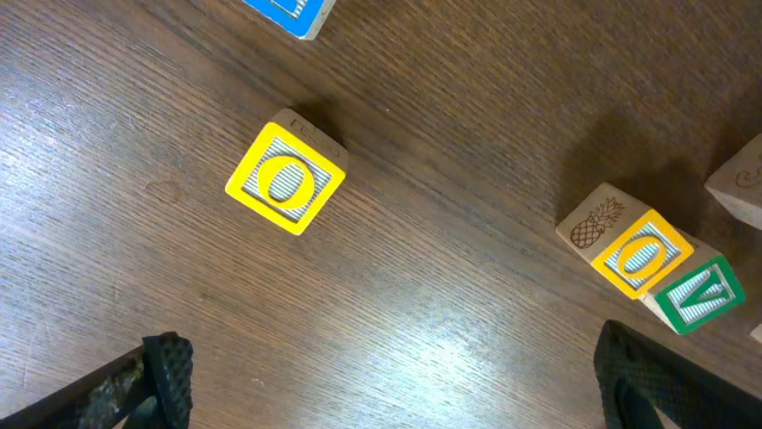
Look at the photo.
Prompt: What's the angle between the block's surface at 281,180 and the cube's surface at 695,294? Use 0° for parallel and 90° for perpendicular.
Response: 3°.

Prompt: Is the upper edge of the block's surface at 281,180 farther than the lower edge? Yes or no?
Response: No.

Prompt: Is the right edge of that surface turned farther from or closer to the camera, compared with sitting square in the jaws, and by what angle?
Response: 4° farther from the camera.

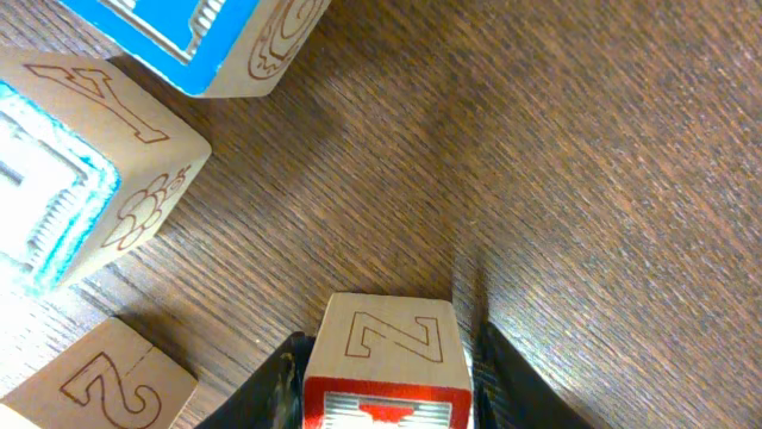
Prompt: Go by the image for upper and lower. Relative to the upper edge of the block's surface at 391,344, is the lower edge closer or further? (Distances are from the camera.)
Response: Closer.

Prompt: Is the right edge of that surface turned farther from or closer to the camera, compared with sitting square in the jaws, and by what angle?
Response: 3° farther from the camera.

